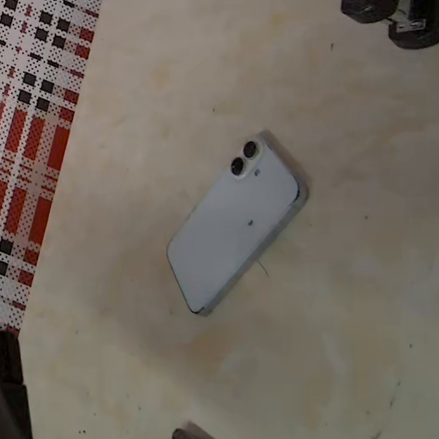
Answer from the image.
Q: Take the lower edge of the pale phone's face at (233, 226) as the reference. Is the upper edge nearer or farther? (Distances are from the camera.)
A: Farther
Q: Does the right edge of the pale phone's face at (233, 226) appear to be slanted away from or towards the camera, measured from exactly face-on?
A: Towards
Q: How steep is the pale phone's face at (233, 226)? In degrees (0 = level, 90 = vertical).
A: 1 degree
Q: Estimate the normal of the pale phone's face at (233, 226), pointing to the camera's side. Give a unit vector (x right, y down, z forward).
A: [-0.76, -0.24, -0.61]
